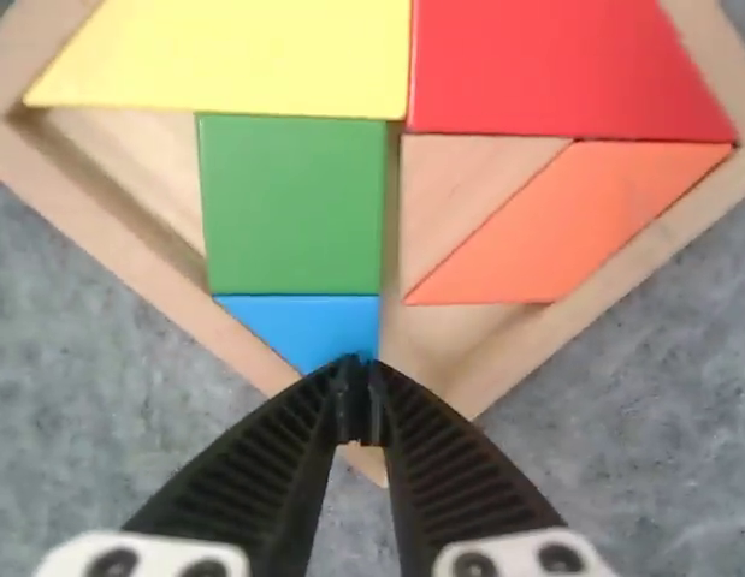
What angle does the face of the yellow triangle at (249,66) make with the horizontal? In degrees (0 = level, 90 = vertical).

3°

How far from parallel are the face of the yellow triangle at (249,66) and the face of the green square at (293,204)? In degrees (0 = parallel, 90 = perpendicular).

0°

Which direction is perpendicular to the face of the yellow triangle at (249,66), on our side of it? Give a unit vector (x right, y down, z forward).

[0.04, 0.36, -0.93]

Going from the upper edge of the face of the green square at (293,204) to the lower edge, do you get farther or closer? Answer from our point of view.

Farther

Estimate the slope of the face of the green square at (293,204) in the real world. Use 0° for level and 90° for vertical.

3°

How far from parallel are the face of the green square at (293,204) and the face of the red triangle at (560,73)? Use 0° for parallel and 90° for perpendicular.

3°

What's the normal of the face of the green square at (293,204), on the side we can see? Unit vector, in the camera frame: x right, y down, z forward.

[0.04, 0.36, -0.93]

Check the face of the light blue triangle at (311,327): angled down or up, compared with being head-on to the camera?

Down

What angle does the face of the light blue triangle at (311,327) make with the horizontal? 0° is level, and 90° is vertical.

4°

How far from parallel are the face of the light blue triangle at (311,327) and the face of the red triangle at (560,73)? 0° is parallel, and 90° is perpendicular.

3°

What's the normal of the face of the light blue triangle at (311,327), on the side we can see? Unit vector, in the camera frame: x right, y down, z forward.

[0.06, 0.38, -0.92]

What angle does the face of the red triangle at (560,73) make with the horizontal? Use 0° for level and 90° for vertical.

3°

